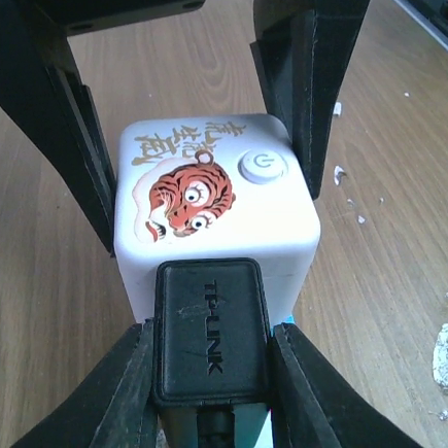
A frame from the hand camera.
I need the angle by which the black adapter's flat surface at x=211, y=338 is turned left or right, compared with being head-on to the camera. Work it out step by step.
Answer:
Normal (right, down, forward): (0.04, -0.62, -0.79)
Result: Right by 1 degree
